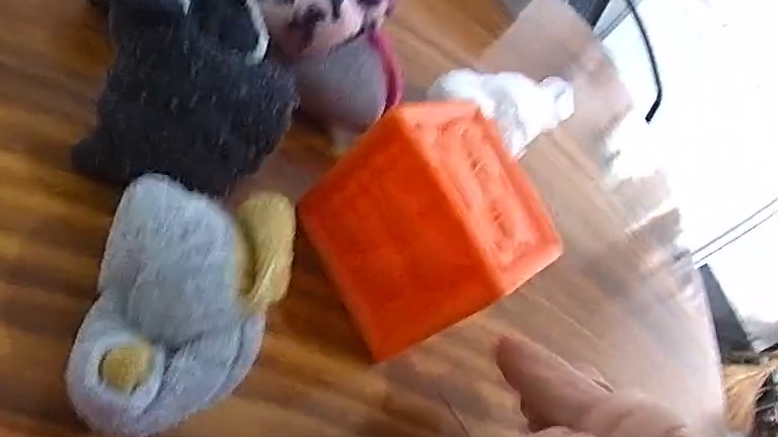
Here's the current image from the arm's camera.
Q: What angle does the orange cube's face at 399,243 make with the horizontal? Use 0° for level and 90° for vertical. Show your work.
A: Normal (right, down, forward): x=-0.51, y=0.22, z=-0.83
Up: x=0.64, y=-0.50, z=-0.58
Result: 87°.
